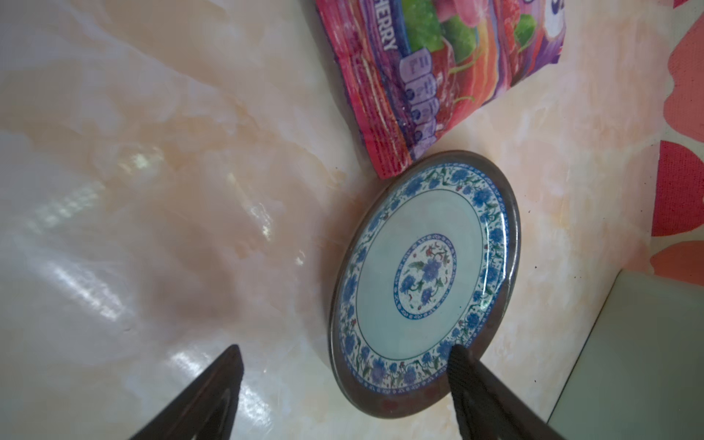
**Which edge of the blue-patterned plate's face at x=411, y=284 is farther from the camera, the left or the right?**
right

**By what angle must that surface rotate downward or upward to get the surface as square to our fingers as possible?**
turn it down by 15 degrees

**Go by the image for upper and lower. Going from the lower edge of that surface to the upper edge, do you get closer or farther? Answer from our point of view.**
closer

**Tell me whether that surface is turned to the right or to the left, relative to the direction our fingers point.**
right

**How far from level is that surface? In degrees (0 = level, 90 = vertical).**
2 degrees

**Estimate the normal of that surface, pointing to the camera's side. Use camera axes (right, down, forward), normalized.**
(0.50, 0.19, -0.84)

